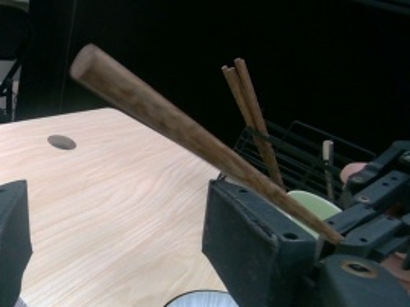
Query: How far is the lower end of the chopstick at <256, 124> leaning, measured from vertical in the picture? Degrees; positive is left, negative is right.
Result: -21
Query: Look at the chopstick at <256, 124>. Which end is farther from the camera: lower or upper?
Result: lower
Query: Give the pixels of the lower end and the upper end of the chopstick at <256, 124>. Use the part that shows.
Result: <280, 187> and <231, 60>
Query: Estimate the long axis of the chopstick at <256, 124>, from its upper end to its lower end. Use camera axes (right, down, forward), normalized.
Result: x=0.37, y=0.80, z=0.48
